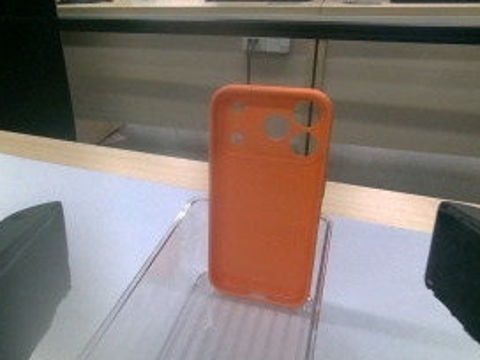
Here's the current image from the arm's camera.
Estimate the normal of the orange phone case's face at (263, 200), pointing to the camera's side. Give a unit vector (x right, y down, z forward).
x=-0.21, y=0.31, z=-0.93

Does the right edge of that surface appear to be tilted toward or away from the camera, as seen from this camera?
Toward the camera.

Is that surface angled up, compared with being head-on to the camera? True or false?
False.

